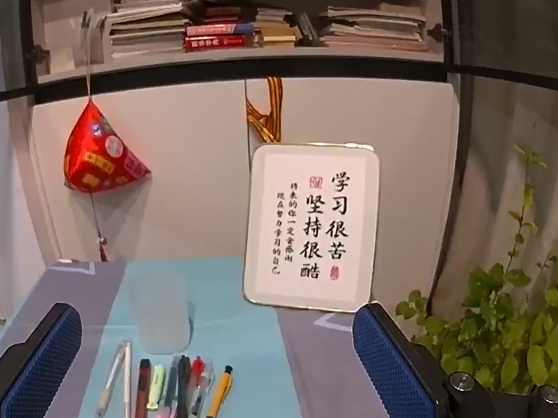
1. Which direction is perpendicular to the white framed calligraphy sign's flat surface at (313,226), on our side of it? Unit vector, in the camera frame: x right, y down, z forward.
[-0.16, -0.04, -0.99]
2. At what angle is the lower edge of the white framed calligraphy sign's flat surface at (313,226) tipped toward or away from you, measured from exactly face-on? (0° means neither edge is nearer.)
0 deg
